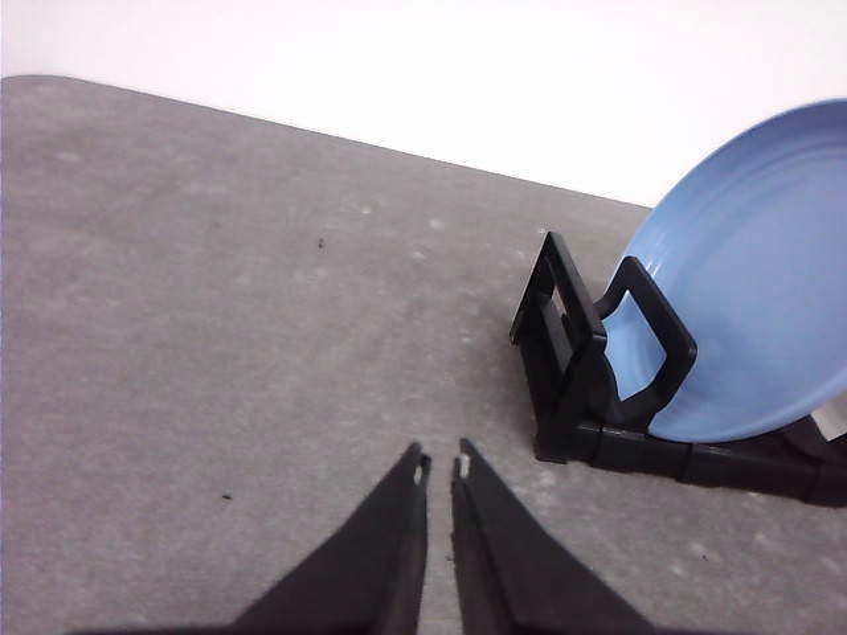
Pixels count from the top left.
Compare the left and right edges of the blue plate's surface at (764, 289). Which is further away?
Left.

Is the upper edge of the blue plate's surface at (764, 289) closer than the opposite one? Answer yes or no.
No.

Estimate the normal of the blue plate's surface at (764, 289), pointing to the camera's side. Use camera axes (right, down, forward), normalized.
(-0.86, -0.44, -0.25)

